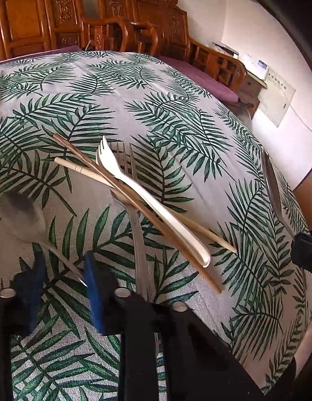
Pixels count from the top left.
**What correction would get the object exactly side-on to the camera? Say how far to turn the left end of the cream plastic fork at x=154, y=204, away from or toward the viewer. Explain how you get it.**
Ends: left x=91, y=149; right x=209, y=264
Axis, right to left (right, down, forward): [-0.74, -0.67, 0.09]
Result: Turn it 6 degrees toward the viewer

